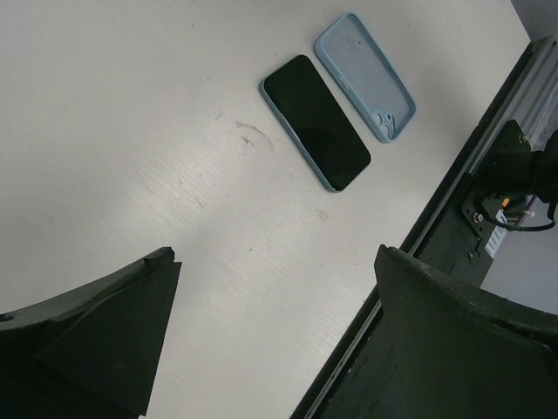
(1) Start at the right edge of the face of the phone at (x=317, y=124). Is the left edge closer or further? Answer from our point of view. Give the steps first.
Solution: Normal (right, down, forward): [0.43, -0.02, -0.90]
Result: closer
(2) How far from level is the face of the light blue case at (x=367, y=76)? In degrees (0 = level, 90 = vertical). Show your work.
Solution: Normal (right, down, forward): [0.45, 0.02, -0.89]
Up: [0.43, -0.03, -0.90]
Result: 3 degrees
